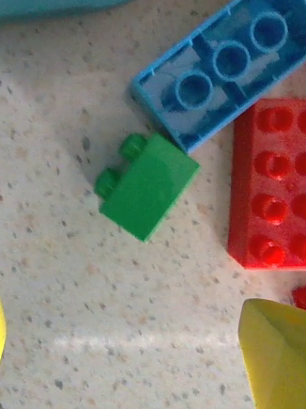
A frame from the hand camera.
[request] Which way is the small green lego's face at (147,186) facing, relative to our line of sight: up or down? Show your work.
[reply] Normal (right, down, forward): [0.14, 0.21, -0.97]
Result: Down
